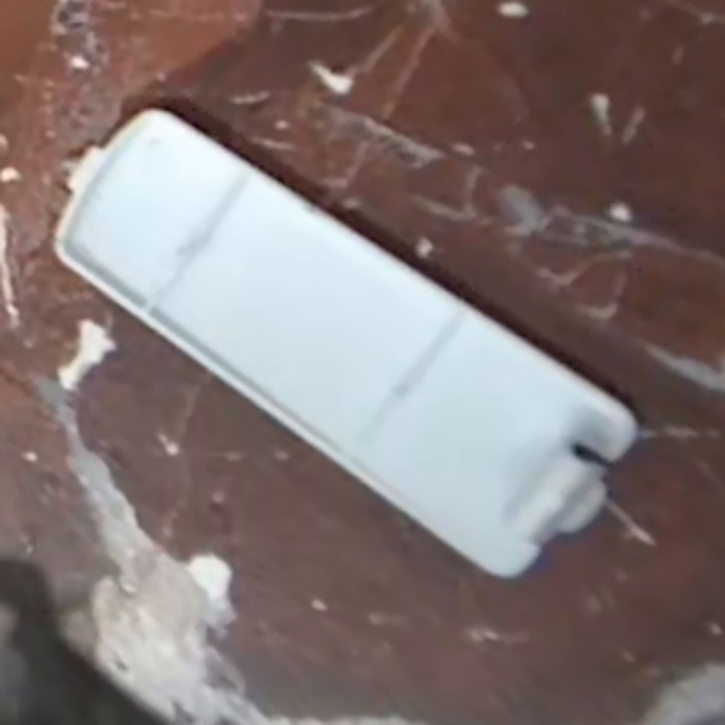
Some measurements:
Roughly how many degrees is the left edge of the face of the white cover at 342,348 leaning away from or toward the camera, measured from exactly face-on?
7° away from the camera
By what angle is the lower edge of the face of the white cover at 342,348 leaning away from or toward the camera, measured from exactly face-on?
6° away from the camera
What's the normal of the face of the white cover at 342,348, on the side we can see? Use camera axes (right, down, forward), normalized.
x=-0.11, y=0.11, z=-0.99
